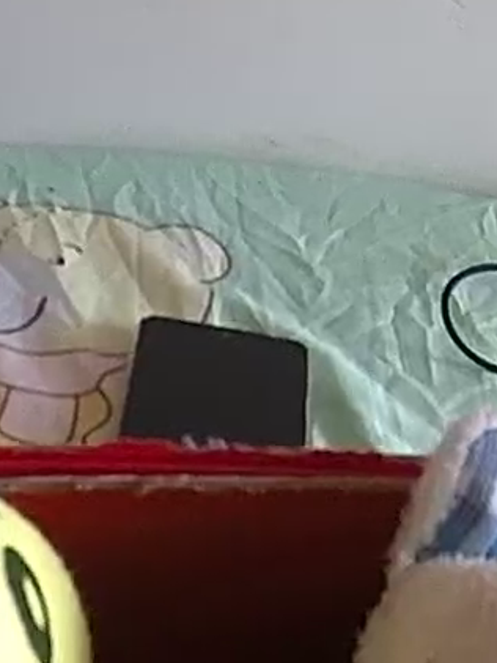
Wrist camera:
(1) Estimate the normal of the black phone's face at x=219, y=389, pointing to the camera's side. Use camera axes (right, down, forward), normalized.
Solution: x=0.17, y=-0.79, z=-0.58
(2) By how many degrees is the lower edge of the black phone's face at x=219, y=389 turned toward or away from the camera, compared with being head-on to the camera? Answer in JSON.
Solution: {"direction": "toward", "degrees": 51}
